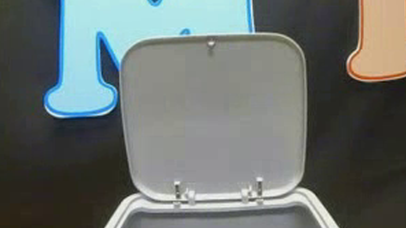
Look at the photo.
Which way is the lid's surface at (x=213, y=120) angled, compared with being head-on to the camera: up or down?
Down.
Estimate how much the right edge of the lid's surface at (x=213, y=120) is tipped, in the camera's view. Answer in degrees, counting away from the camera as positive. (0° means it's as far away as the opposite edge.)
-1
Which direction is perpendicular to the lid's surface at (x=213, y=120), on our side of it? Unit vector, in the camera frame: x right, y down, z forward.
[-0.03, 0.21, -0.98]
